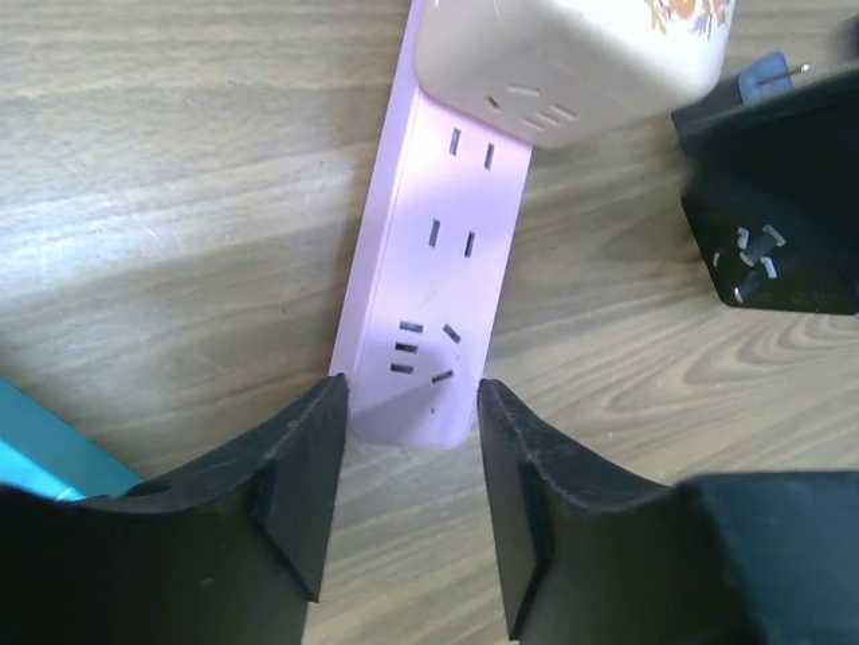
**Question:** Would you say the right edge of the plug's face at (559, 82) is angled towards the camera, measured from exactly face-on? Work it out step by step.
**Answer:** Normal (right, down, forward): [-0.22, 0.98, -0.03]
Result: Yep.

